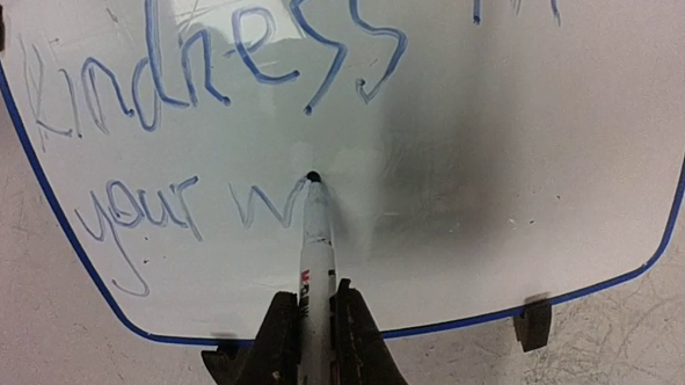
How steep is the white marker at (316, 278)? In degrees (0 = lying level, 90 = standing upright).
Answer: 34°
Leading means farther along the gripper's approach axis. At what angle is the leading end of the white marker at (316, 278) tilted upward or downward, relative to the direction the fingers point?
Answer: Down by 7°
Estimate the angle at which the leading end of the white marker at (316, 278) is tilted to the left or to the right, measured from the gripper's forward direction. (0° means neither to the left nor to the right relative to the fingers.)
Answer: Right by 1°
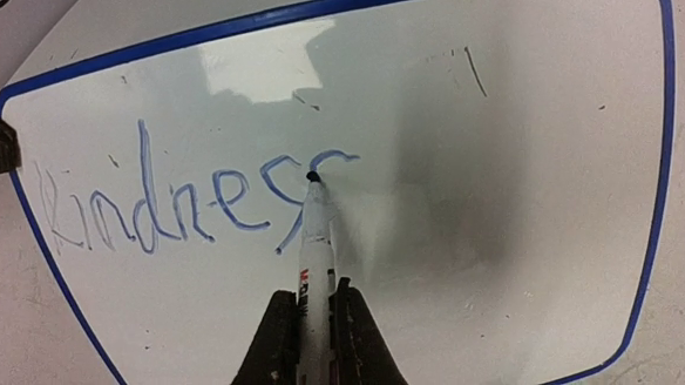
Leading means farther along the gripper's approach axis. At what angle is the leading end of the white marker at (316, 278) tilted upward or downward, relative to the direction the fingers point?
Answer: Down by 14°
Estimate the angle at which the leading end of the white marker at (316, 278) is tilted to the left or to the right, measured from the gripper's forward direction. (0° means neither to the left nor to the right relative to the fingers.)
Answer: Right by 1°
